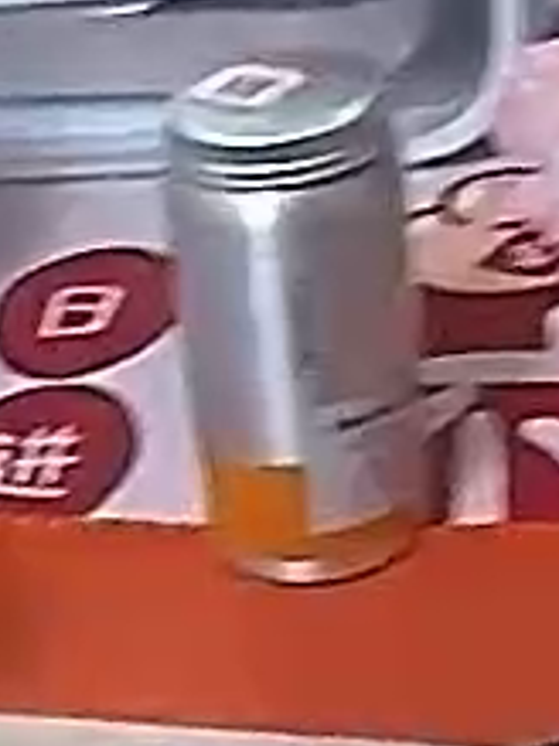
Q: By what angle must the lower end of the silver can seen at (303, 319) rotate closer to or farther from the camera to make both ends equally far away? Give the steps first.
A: Ends: lower (337, 580); upper (272, 59)
Axis, upper to lower (right, down, forward): [0.13, 0.88, 0.46]
Result: Turn it 27° closer to the camera.
